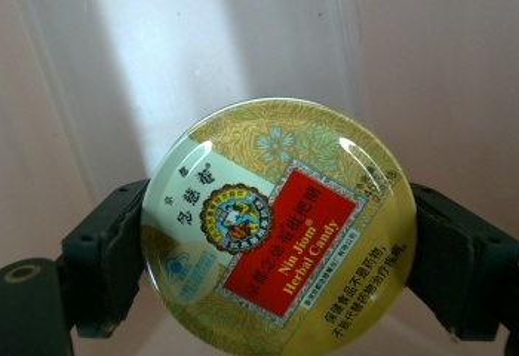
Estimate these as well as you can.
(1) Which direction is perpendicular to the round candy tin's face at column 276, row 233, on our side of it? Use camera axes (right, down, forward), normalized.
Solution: (0.01, 0.18, -0.98)
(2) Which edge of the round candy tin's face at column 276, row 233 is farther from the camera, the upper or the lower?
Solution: the lower edge
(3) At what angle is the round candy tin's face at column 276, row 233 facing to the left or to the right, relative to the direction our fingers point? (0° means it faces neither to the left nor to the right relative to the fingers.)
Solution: to the left by 3°
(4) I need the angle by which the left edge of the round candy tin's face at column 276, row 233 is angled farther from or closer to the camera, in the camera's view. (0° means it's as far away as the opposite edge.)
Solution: closer to the camera by 3°
